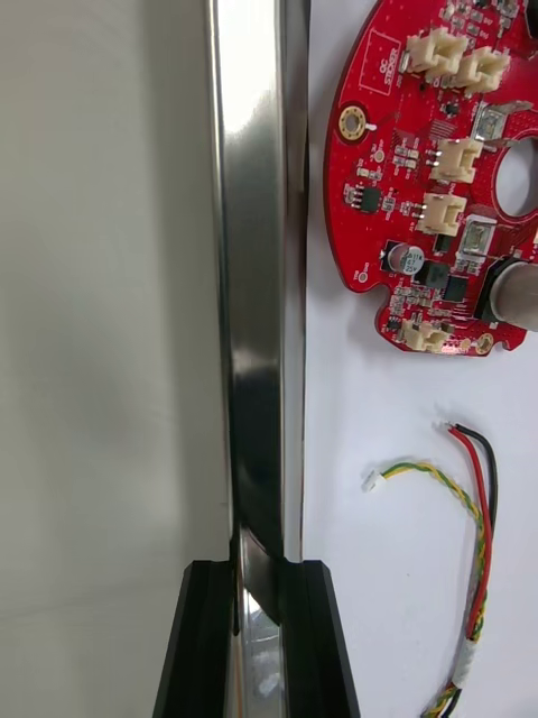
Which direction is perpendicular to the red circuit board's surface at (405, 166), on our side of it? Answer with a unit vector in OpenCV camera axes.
(0.31, 0.33, -0.89)
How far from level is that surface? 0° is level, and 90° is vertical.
5°
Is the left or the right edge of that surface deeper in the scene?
the right edge
